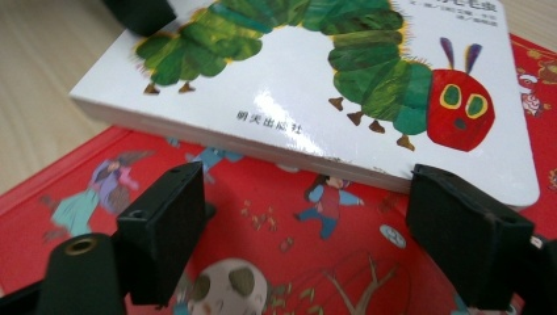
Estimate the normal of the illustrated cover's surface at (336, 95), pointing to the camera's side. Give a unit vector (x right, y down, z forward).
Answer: [0.02, -0.50, -0.87]
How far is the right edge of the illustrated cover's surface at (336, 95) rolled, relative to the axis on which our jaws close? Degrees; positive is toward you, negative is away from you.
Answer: -1
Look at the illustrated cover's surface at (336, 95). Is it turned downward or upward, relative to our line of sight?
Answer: Up
